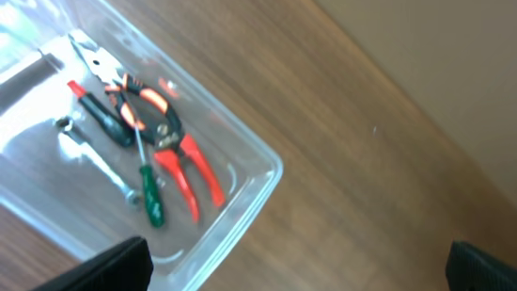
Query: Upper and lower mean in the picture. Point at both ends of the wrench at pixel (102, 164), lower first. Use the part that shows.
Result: (141, 206) and (59, 118)
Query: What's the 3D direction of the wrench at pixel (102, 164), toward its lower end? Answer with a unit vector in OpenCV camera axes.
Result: [0.66, 0.75, 0.02]
